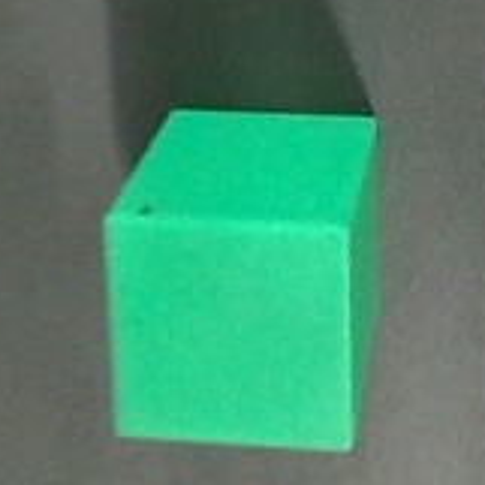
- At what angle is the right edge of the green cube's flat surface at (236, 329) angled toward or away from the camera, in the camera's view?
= 13 degrees toward the camera.
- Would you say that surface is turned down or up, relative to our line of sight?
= Down.
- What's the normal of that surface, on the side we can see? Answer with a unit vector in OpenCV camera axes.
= [-0.20, 0.46, -0.87]
